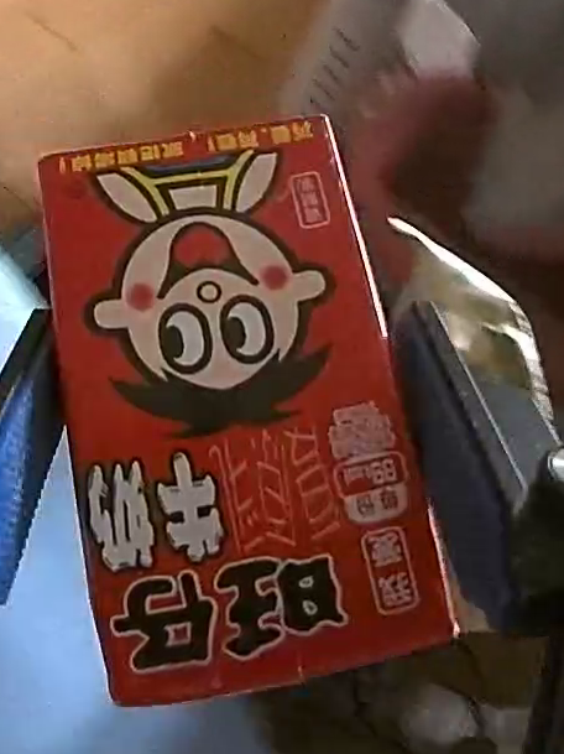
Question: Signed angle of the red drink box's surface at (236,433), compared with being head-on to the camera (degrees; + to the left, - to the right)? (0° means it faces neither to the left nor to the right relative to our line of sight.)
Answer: 0

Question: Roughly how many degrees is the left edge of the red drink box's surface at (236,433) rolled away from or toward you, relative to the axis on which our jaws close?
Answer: away by 1°

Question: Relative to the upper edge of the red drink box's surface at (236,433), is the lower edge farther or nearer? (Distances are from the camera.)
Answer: nearer

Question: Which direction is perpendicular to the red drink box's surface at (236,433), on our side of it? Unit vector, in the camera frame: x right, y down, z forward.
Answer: x=0.06, y=-0.22, z=-0.97

